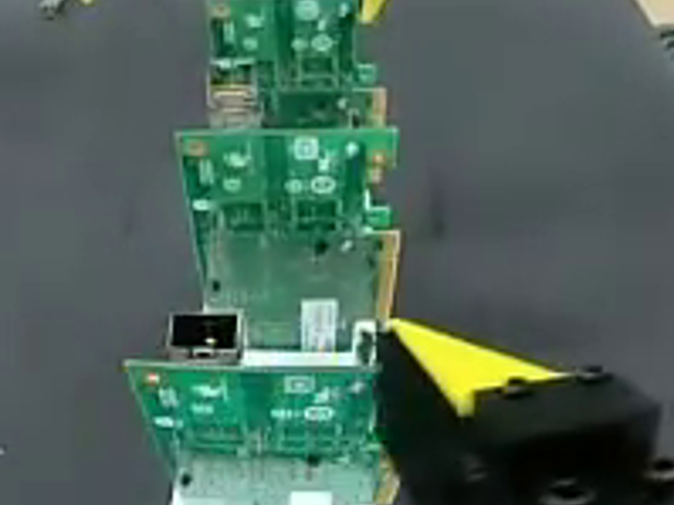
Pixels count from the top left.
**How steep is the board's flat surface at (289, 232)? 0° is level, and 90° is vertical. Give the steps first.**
Normal (right, down, forward): x=-0.02, y=0.78, z=-0.62
Up: x=0.01, y=-0.62, z=-0.78
Result: 90°

